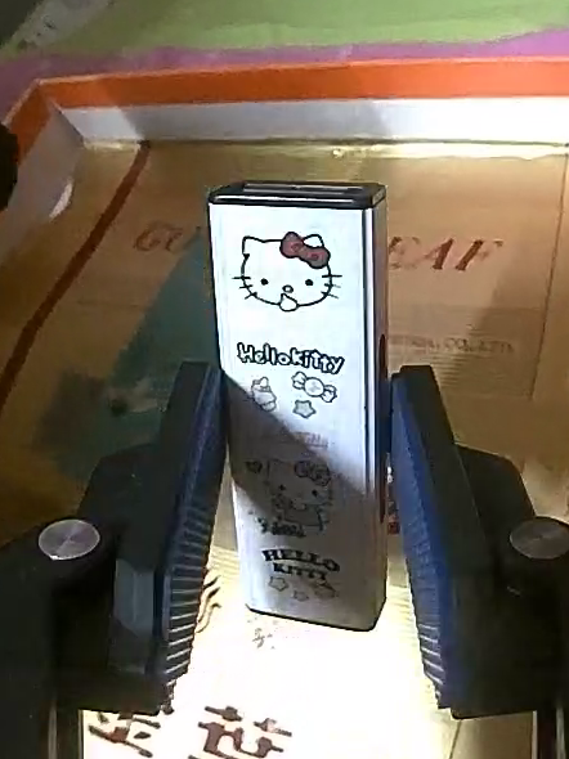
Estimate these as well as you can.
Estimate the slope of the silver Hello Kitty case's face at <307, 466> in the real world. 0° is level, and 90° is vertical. 47 deg
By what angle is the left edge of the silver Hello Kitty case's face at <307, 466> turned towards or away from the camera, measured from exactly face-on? 18 deg away from the camera
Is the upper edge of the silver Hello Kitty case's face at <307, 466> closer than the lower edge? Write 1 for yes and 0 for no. 1
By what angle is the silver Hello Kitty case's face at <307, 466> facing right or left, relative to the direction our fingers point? 17 deg left
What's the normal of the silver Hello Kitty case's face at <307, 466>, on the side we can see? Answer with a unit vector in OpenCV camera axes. [-0.31, 0.31, -0.90]
